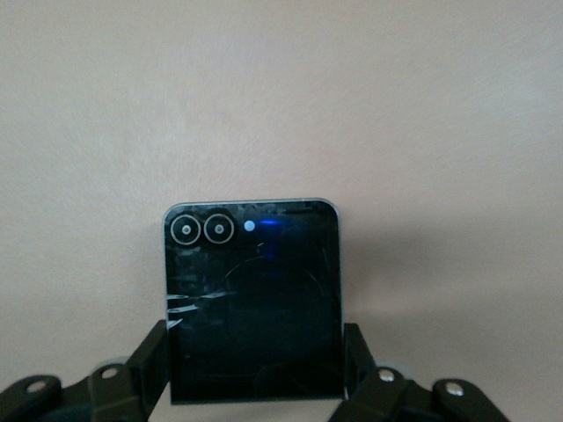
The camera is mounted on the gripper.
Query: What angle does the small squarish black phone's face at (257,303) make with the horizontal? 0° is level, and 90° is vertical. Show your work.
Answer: Normal (right, down, forward): [0.01, -0.06, -1.00]
Up: [0.01, 0.02, -1.00]
Result: 4 deg
